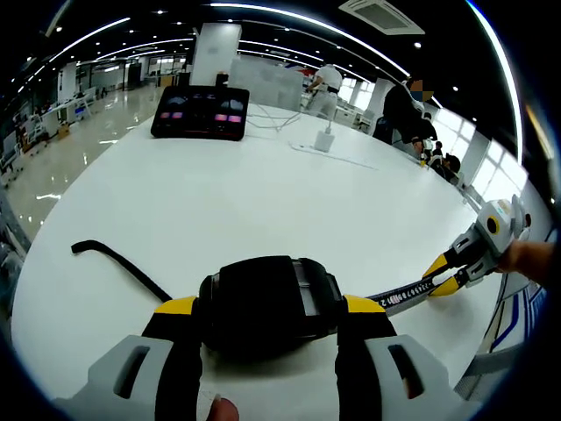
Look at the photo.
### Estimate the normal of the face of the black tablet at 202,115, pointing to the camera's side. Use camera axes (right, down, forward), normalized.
(0.31, 0.01, -0.95)

